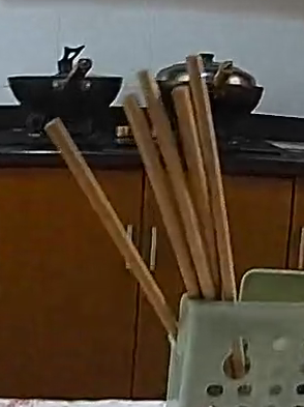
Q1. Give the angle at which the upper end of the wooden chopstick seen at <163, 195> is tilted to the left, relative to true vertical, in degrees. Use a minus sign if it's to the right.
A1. 21

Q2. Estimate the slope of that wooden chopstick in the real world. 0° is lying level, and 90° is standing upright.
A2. 61°

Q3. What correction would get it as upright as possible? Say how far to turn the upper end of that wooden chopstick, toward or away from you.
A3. turn it 22° away from me

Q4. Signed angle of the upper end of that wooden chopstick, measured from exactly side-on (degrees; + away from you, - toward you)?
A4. -28

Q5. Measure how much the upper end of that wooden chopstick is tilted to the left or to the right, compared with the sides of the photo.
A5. 18° left

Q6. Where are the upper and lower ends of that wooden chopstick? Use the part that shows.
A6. <128, 95> and <195, 296>

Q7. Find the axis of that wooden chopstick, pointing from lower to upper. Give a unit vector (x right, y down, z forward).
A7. (-0.29, -0.84, -0.47)

